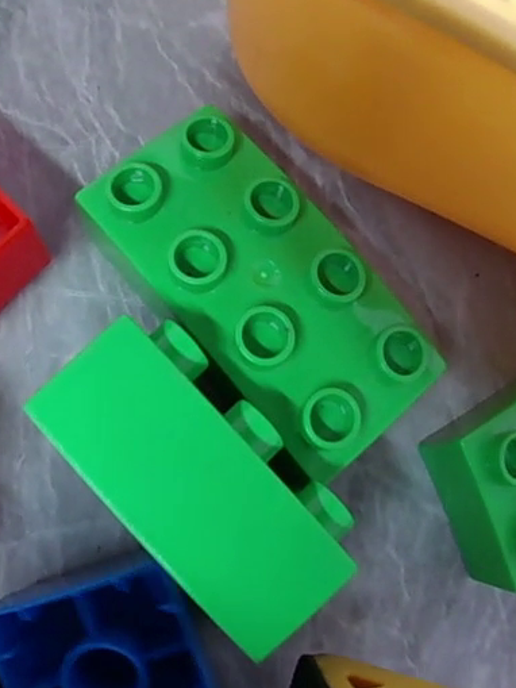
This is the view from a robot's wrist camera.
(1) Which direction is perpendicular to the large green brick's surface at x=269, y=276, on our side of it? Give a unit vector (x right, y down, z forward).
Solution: [0.14, -0.22, -0.96]
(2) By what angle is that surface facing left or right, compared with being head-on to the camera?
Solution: right by 10°
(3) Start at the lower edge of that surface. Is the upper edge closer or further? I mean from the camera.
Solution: further
